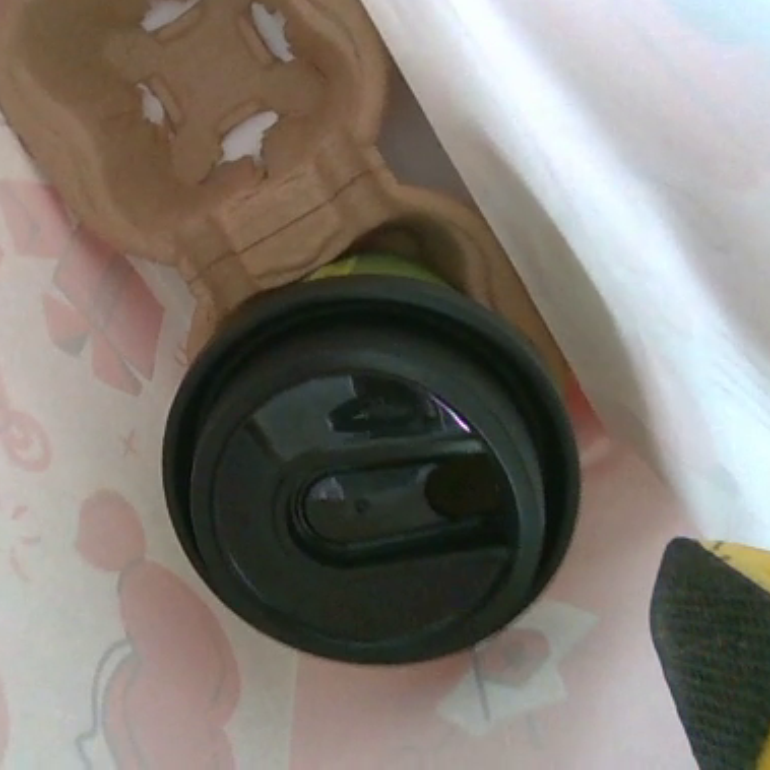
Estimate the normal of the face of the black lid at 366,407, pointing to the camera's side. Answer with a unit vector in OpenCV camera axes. x=-0.04, y=0.36, z=-0.93
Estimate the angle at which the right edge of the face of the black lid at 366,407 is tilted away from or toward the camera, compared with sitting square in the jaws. Toward the camera by 11 deg.
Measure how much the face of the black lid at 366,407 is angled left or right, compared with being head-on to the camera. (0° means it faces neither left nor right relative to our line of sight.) Left by 4 deg.
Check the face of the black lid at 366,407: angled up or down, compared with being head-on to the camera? Down.
